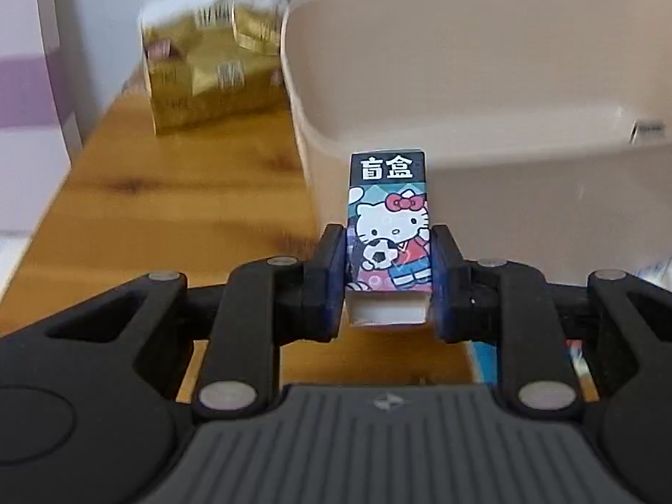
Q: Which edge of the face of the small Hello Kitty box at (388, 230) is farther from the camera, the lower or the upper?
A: the upper edge
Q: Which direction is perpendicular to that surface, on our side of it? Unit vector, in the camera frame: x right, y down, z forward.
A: x=-0.13, y=-0.54, z=-0.83
